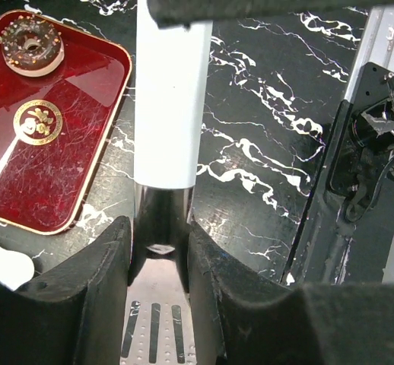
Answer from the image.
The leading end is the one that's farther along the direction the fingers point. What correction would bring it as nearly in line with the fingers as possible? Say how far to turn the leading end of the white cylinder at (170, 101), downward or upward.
Turn it 62 degrees downward
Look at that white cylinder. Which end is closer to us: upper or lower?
The upper end
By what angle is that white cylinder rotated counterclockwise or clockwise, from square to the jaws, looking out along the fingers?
4 degrees clockwise
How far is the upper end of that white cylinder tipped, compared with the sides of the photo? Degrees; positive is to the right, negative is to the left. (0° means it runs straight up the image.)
4
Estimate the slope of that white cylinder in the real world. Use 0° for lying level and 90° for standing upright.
33 degrees
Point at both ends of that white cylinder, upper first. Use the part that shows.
(176, 2) and (164, 188)
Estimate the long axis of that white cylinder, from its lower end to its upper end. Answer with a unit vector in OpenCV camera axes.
(0.10, -0.93, -0.36)
